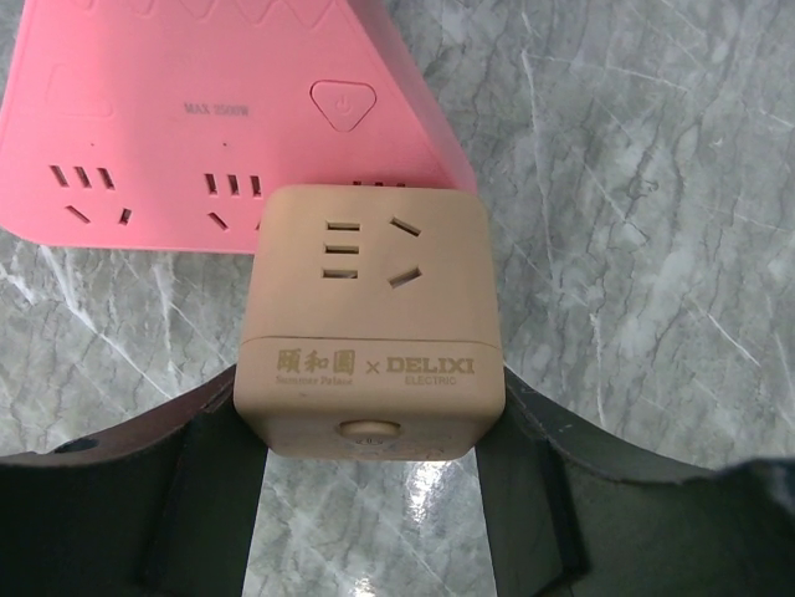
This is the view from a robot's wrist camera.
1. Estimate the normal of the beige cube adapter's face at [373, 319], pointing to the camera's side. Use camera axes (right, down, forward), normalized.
[0.03, -0.35, -0.94]
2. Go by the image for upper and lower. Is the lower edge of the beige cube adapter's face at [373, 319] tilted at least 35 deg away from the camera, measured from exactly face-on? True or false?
False.
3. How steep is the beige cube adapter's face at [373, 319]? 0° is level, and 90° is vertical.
22 deg.
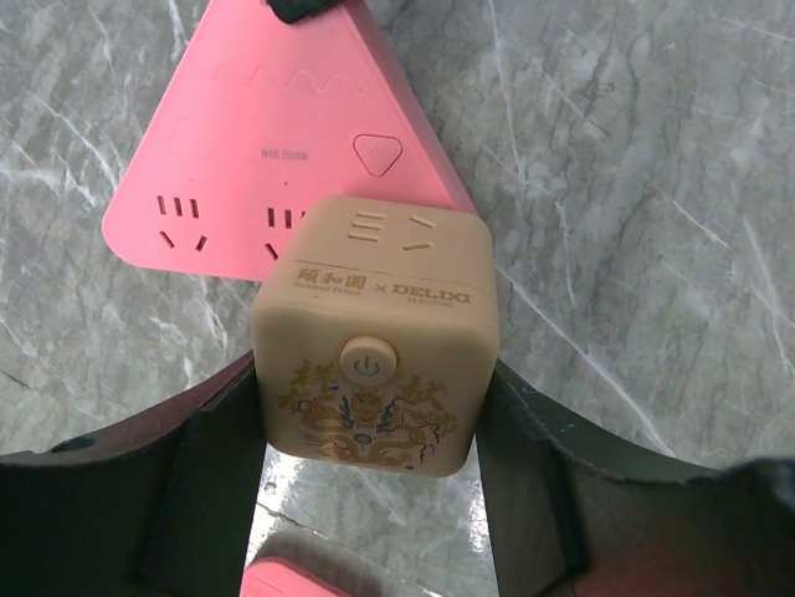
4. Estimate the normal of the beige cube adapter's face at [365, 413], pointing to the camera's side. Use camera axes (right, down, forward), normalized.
[-0.08, 0.54, -0.84]
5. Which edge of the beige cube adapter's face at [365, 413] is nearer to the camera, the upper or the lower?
The upper edge.
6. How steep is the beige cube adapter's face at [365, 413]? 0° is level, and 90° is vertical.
36 deg.
